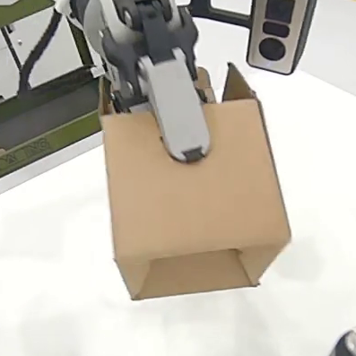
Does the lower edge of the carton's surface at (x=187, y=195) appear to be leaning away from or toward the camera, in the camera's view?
Toward.
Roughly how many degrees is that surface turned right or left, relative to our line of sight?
3 degrees right.
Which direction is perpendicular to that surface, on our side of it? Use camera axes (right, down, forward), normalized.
x=0.02, y=-0.47, z=-0.88
